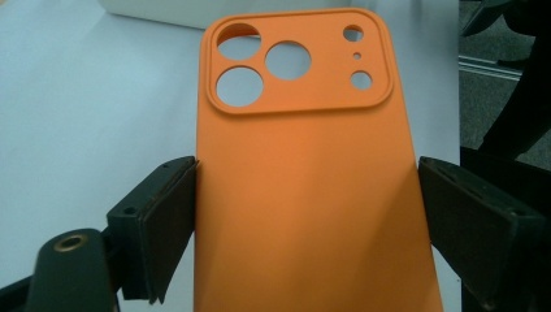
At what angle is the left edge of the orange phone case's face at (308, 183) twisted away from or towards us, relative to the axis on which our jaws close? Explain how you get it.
Normal (right, down, forward): x=-0.01, y=-0.28, z=-0.96
Line between the fingertips: x=1.00, y=0.00, z=0.00
Result: Away from us by 1°.

